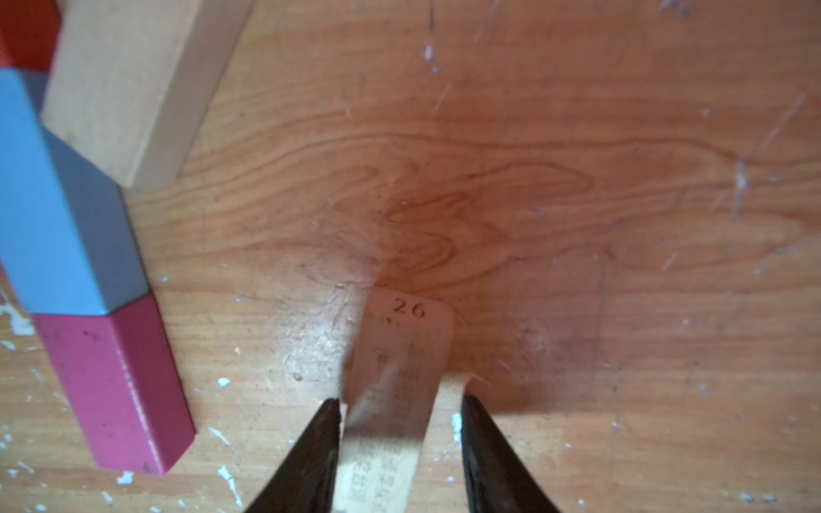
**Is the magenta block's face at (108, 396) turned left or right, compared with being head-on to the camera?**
left

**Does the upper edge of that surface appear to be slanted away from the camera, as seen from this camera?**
no

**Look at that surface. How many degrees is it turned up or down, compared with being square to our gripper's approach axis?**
up by 9 deg

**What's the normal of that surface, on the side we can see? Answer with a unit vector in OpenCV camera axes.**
[-0.08, 0.32, -0.94]

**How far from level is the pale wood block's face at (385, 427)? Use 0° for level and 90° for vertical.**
5 deg

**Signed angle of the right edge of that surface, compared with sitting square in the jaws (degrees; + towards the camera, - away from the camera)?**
3

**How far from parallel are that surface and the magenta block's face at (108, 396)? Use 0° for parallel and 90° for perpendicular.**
4 deg

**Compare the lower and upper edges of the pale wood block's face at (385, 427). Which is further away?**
the lower edge

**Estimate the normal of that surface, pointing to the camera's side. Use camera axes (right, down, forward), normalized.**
[-0.03, 0.27, -0.96]

